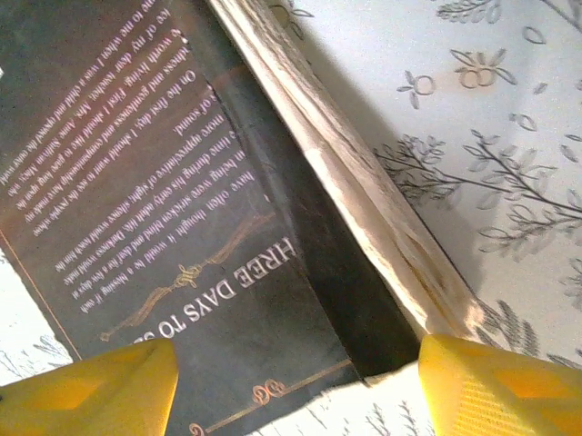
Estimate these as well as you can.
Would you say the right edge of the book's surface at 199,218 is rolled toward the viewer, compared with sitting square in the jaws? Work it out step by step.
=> Normal (right, down, forward): [-0.28, 0.14, -0.95]
Line between the fingertips: [1.00, -0.02, -0.01]
Result: Yes
